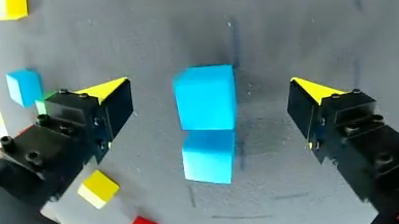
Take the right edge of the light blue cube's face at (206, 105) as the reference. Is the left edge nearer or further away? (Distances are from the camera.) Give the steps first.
Normal (right, down, forward): (-0.21, 0.47, -0.86)
Result: further away
